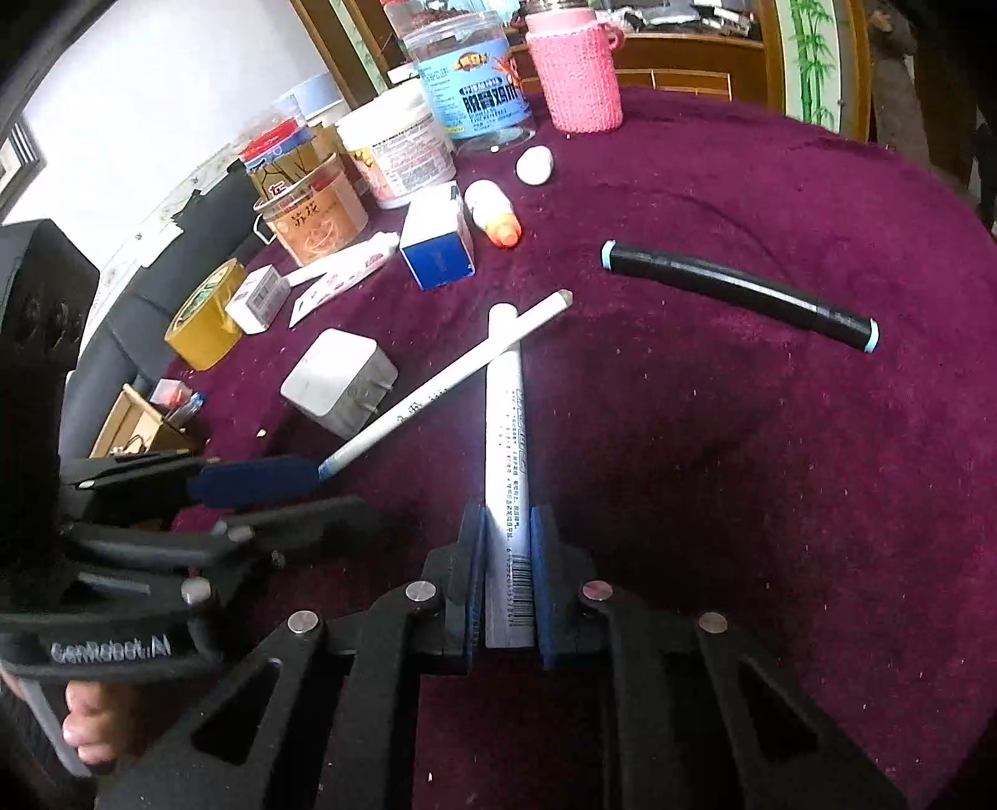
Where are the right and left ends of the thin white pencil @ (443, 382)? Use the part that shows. (572, 294) and (318, 476)
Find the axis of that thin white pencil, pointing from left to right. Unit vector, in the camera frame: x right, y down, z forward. x=0.82, y=-0.57, z=-0.07
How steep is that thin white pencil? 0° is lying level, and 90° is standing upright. 7°
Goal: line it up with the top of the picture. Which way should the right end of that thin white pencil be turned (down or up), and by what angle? turn it 36° down
